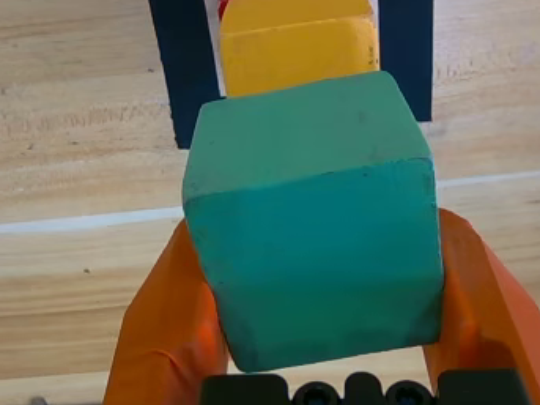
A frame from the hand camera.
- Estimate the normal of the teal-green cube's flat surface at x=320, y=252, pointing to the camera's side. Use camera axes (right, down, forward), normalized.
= (0.00, 0.49, -0.87)
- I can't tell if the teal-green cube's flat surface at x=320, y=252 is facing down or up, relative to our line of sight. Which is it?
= down
